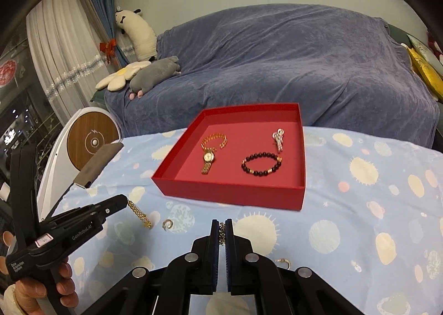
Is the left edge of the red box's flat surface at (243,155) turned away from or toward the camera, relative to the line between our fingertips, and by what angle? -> Away by 16 degrees.
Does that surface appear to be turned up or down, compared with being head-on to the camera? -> Up.
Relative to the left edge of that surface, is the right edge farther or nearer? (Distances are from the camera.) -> Nearer.
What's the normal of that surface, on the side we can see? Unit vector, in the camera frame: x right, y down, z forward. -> [-0.26, -0.74, -0.61]
